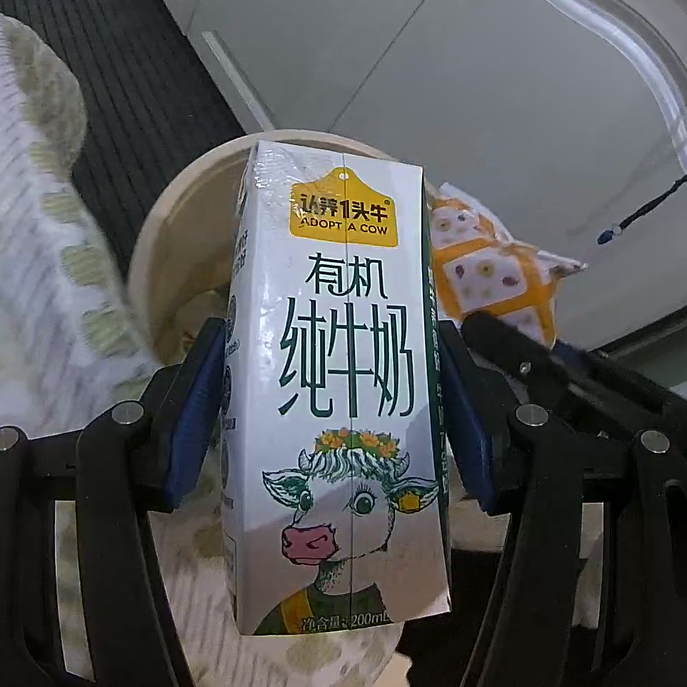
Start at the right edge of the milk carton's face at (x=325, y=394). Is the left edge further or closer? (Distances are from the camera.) Closer
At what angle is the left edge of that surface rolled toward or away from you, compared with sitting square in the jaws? Toward by 10 deg
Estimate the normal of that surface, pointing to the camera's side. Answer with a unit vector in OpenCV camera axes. x=0.22, y=-0.21, z=-0.95
